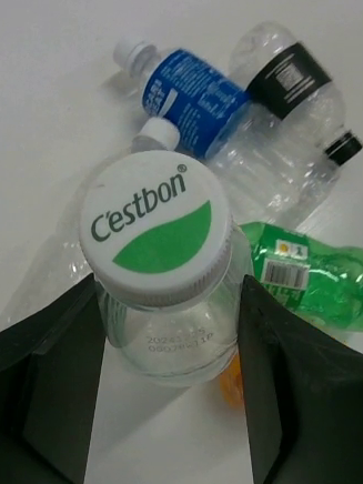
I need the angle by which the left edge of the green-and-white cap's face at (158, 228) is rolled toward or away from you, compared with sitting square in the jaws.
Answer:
3 degrees away from me
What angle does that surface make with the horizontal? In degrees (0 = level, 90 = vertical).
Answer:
9 degrees
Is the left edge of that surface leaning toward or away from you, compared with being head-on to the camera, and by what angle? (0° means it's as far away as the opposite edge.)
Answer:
7 degrees away from me
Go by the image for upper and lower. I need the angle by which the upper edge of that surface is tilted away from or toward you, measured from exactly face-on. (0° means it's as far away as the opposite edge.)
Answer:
20 degrees away from me
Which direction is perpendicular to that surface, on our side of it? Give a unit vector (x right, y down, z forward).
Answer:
(-0.07, -0.30, -0.95)
